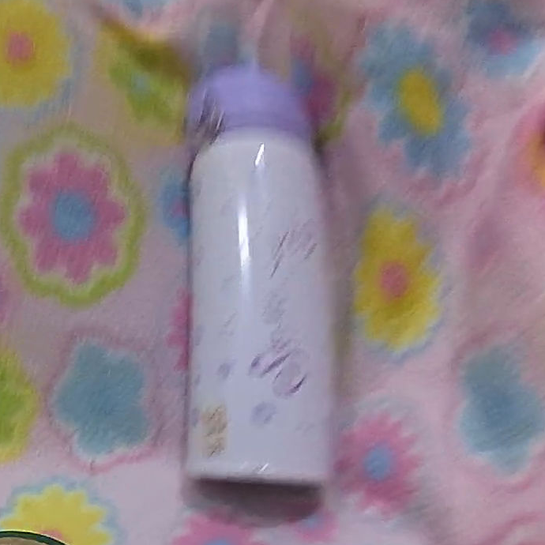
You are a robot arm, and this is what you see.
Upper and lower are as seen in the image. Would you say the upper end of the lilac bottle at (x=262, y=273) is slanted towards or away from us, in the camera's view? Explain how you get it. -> Ends: upper (x=249, y=65); lower (x=253, y=482)
Axis, lower to upper (right, down, forward): (0.01, -0.92, 0.39)
Result: Away from us
